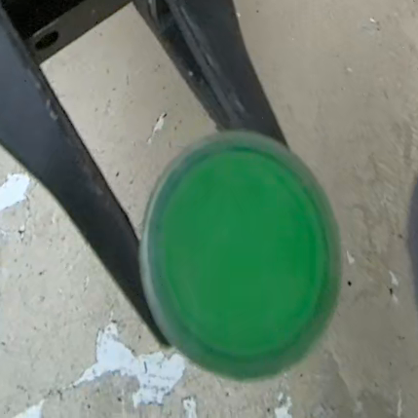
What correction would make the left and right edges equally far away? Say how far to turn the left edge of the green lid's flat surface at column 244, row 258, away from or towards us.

Turn it 6 deg away from us.

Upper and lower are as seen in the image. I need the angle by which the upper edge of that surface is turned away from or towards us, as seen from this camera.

4 deg towards us.

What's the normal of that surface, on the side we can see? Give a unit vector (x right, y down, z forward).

x=0.05, y=0.02, z=-1.00

